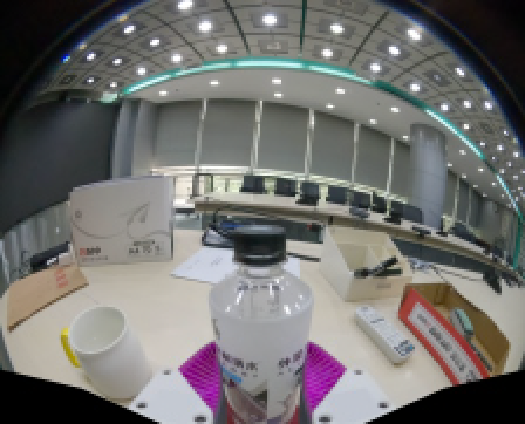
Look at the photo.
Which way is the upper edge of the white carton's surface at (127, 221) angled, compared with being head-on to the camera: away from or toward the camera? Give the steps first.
Normal (right, down, forward): [0.36, 0.19, -0.91]
Result: toward
